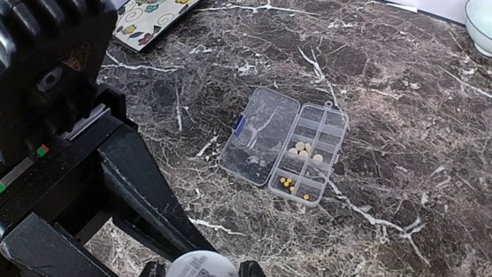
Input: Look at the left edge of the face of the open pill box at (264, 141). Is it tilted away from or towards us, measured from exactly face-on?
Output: Away from us
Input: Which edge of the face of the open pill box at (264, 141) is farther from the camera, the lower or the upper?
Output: The upper edge
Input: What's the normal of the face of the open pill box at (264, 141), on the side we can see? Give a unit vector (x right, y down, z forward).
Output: x=-0.26, y=-0.44, z=-0.86
